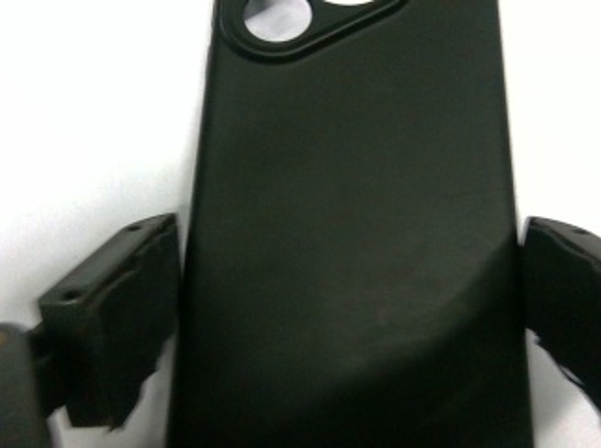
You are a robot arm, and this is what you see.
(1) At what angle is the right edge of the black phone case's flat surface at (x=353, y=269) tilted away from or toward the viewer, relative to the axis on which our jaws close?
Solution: 1° toward the viewer
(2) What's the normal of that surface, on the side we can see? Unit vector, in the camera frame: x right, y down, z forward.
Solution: (-0.04, -0.18, -0.98)
